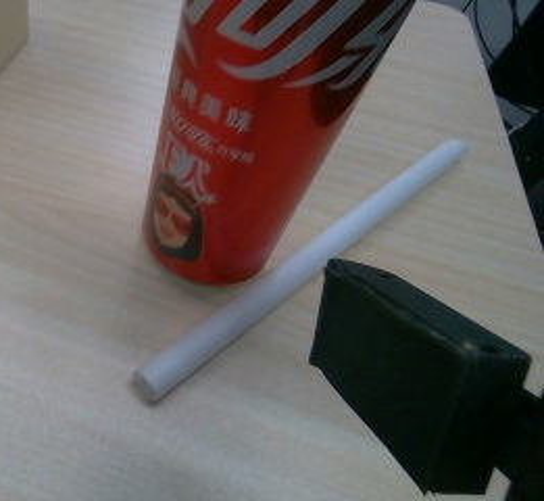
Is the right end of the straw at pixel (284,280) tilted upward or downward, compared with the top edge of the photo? upward
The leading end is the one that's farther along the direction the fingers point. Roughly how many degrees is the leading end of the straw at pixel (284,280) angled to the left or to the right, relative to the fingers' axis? 55° to the right
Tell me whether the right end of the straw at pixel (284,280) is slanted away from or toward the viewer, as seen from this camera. away from the viewer
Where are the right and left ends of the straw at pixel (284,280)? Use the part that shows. (461,140) and (138,393)
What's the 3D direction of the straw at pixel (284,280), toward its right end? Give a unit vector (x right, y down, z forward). (0.58, -0.45, 0.68)
